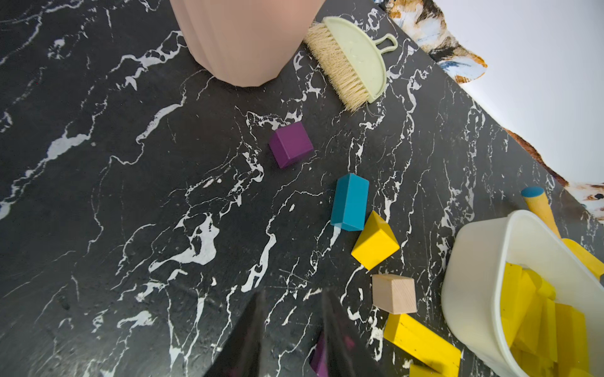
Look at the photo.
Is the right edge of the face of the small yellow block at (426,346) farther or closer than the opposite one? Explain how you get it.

Normal (right, down, forward): x=0.36, y=-0.19, z=-0.91
Result: farther

